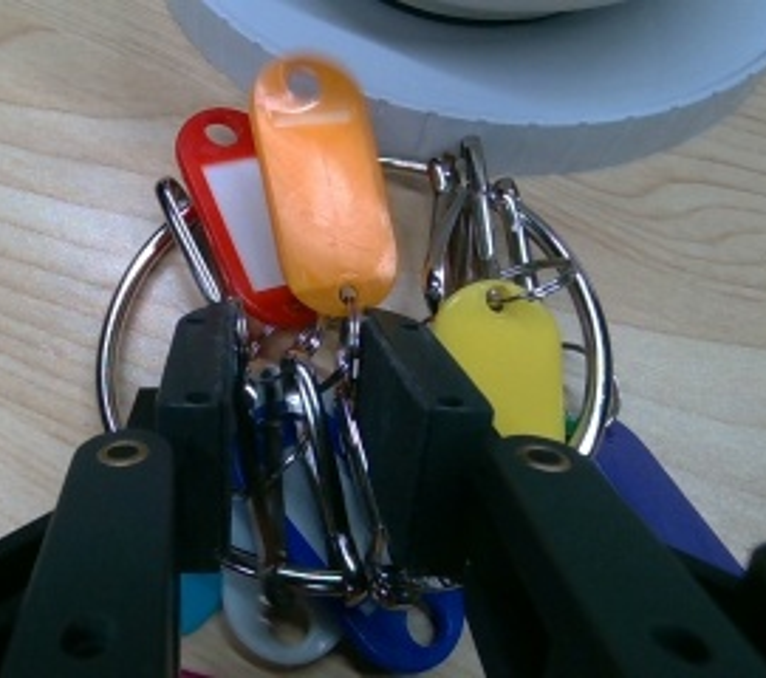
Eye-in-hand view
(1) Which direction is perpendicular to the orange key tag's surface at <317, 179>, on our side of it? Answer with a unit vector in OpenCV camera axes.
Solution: (0.18, -0.19, -0.96)
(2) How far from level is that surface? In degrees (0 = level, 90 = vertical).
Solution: 13 degrees
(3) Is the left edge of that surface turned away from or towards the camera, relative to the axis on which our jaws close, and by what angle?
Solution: 2 degrees away
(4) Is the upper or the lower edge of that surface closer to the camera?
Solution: lower
